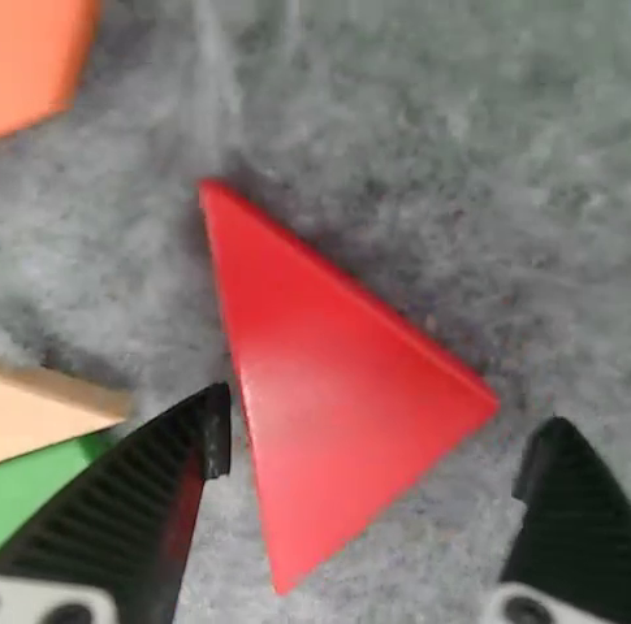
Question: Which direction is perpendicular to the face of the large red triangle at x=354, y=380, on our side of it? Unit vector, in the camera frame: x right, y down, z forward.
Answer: x=0.01, y=0.35, z=-0.94

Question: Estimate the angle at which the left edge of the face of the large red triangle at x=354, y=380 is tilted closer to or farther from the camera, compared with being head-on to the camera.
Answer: Closer by 4°

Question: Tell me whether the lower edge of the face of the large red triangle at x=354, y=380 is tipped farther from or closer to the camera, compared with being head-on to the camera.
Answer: Farther

